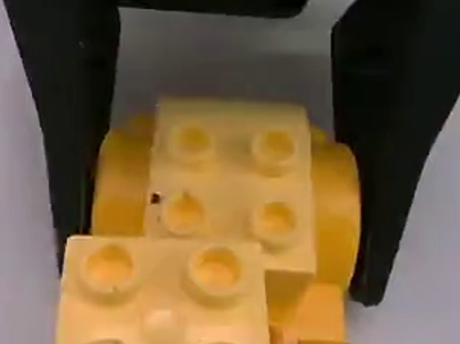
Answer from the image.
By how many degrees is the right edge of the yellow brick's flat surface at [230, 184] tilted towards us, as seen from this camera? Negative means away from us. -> -8
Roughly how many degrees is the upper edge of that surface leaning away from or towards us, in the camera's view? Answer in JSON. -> {"direction": "away", "degrees": 29}
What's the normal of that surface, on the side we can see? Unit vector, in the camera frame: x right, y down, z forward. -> x=0.12, y=-0.50, z=-0.86
